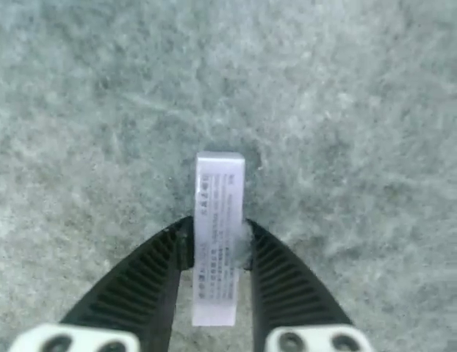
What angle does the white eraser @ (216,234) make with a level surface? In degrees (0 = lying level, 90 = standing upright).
0°
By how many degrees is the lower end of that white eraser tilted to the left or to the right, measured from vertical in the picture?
to the left by 3°
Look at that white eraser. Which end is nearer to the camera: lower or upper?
the upper end
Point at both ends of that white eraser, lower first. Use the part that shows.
(211,326) and (221,151)
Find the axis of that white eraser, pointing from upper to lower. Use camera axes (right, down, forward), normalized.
x=-0.06, y=0.94, z=0.32
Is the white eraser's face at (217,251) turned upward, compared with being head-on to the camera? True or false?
false
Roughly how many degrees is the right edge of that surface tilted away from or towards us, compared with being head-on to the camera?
towards us by 3°
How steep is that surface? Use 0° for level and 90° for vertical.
1°
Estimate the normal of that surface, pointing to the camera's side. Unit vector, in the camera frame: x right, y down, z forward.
x=-0.02, y=0.31, z=-0.95
